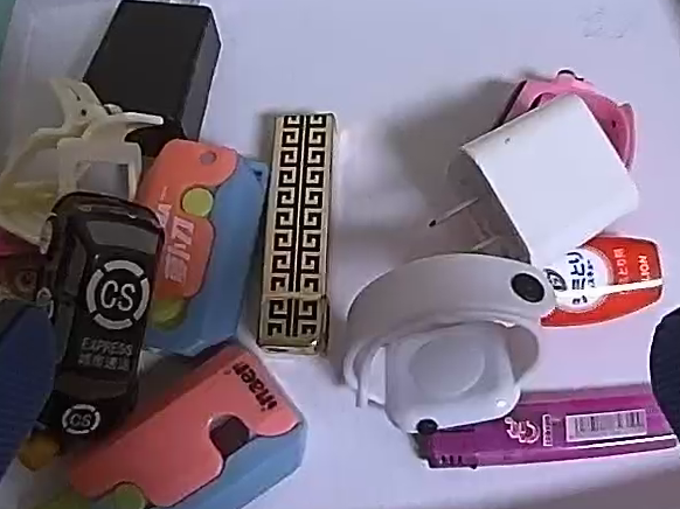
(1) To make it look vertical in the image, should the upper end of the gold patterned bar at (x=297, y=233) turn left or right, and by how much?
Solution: turn it left by 3 deg
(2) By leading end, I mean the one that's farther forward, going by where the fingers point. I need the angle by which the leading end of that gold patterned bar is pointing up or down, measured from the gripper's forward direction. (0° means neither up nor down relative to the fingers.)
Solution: up by 45 deg
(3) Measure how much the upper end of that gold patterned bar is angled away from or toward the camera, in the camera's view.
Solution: away from the camera by 20 deg
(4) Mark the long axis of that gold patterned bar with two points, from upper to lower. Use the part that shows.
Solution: (x=304, y=111) and (x=291, y=354)
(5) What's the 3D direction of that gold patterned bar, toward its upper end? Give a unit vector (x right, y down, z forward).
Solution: x=0.03, y=-0.95, z=0.30
